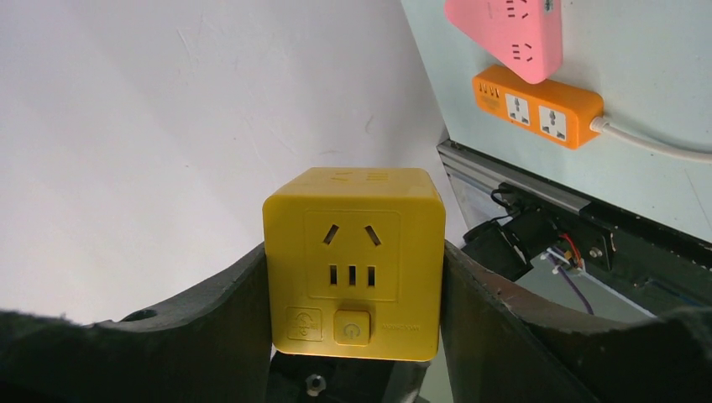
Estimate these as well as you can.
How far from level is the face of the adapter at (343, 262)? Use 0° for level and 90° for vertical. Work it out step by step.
Normal (right, down, forward): [-0.09, 0.19, -0.98]
Up: [-0.86, 0.51, -0.08]
Result: 76°

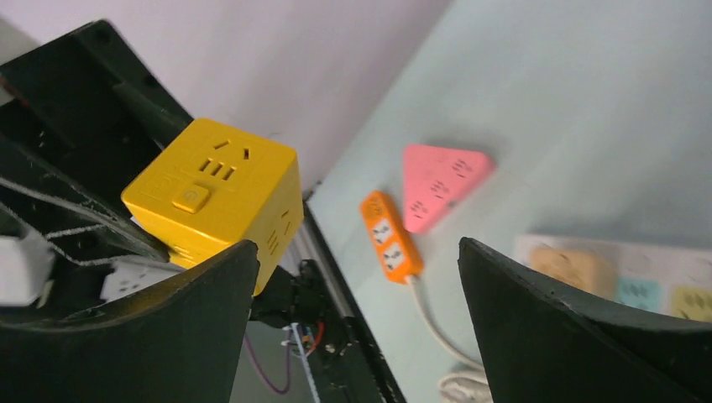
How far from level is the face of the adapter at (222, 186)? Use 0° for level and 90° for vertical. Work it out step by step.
Normal (right, down, forward): [0.07, -0.55, -0.83]
Up: [-0.72, -0.32, -0.61]
Result: 50°

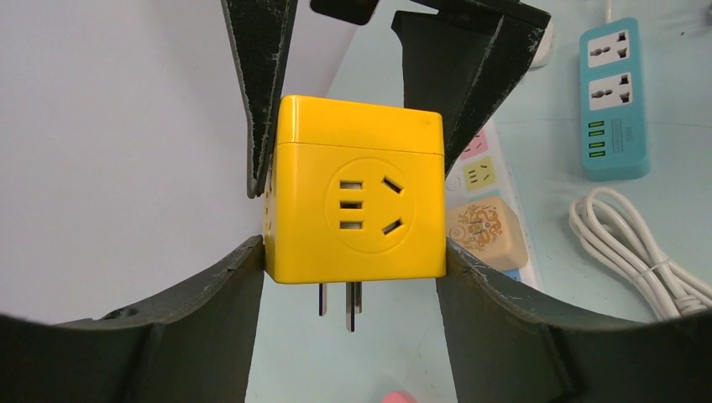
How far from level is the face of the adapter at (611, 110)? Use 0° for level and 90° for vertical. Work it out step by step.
Normal (right, down, forward): [-0.64, -0.32, -0.70]
Up: [-0.64, -0.32, -0.70]
Result: 0°

